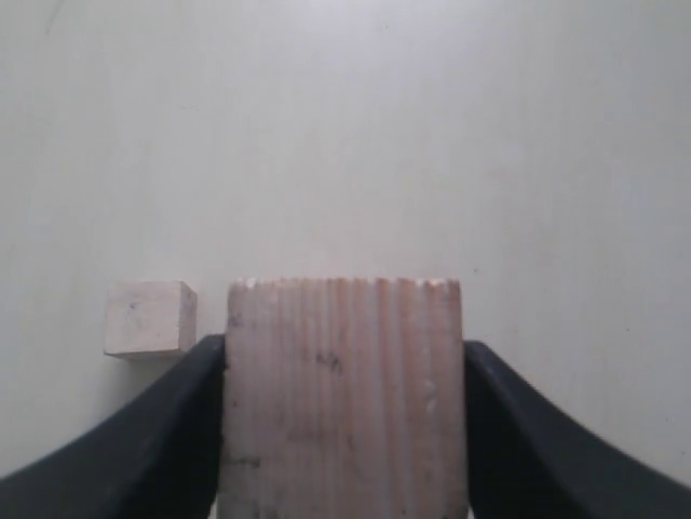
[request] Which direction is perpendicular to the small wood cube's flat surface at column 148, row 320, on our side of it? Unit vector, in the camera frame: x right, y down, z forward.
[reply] (0.03, -0.27, -0.96)
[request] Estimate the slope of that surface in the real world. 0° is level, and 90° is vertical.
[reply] 1 deg
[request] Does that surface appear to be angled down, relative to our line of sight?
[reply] no
